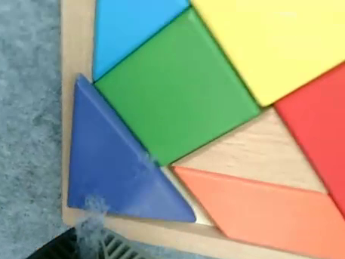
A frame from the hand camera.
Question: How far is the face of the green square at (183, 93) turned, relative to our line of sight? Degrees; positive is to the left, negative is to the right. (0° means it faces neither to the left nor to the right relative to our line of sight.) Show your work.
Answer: Normal (right, down, forward): [-0.04, 0.38, -0.93]
Result: 1

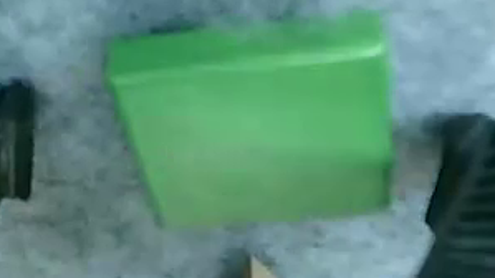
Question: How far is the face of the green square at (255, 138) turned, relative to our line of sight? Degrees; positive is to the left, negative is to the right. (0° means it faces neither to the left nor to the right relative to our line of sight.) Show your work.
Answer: Normal (right, down, forward): [0.06, 0.76, -0.65]
Result: -6

